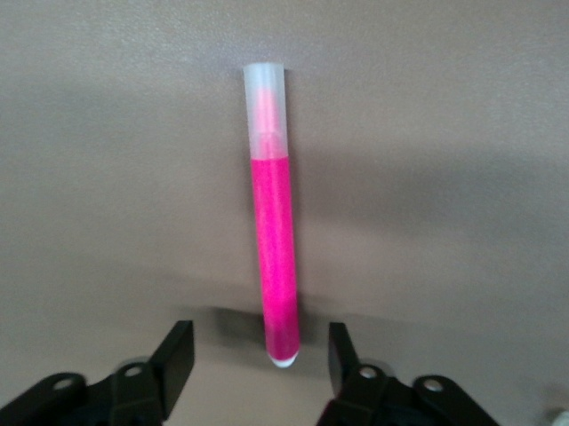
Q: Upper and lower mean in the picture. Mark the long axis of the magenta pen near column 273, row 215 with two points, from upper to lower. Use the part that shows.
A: column 262, row 63 and column 284, row 367
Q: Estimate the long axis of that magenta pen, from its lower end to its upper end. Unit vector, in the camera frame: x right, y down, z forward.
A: (-0.06, -0.97, -0.24)
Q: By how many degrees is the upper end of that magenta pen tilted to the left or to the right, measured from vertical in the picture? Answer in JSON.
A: {"direction": "left", "degrees": 4}
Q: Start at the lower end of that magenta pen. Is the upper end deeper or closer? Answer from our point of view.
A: Closer.
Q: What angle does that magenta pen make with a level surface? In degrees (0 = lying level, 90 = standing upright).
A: 1°.
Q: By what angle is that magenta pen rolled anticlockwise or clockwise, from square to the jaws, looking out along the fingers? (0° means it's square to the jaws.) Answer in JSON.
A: {"direction": "anticlockwise", "degrees": 3}
